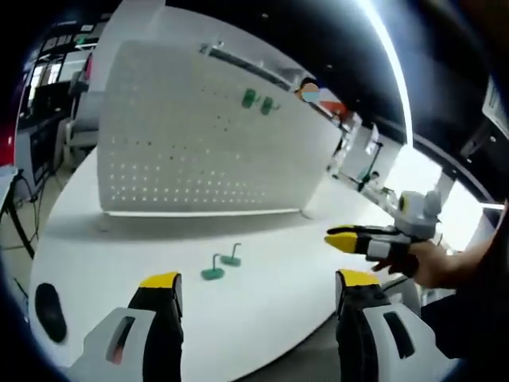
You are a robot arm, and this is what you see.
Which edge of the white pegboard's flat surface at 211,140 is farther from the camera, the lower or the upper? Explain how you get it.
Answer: Normal (right, down, forward): (0.50, 0.53, -0.69)
Result: lower
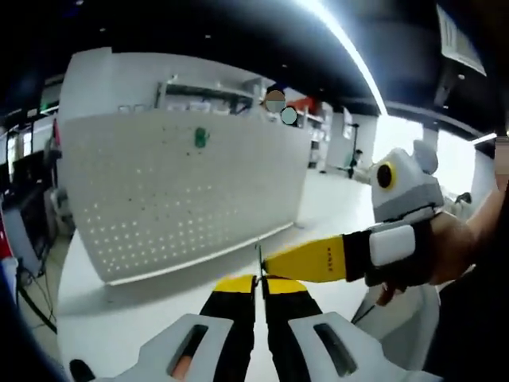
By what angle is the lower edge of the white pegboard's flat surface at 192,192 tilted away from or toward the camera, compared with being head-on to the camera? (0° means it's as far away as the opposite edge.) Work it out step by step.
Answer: Normal (right, down, forward): (0.65, 0.29, -0.71)
Result: 18 degrees away
